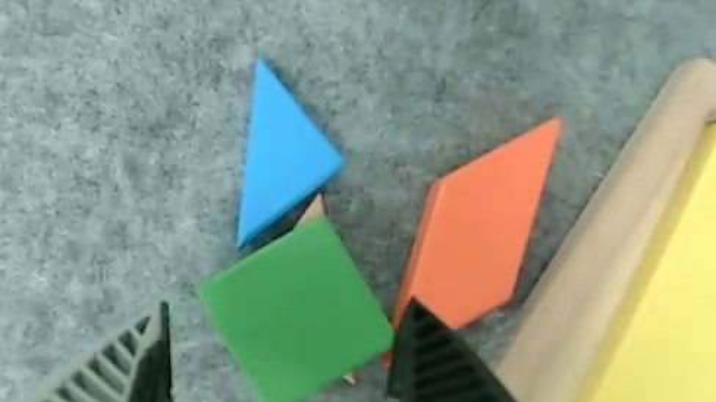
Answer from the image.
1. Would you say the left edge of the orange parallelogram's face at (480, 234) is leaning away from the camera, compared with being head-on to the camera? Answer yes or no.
No.
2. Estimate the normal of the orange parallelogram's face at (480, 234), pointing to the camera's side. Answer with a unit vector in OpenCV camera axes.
x=0.19, y=-0.04, z=-0.98
